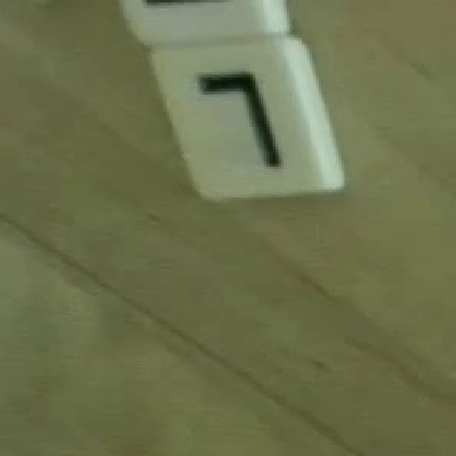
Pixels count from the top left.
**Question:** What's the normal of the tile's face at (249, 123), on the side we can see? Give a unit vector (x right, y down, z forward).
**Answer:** [-0.55, 0.18, -0.82]

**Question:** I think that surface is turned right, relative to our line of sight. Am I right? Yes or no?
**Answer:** No.

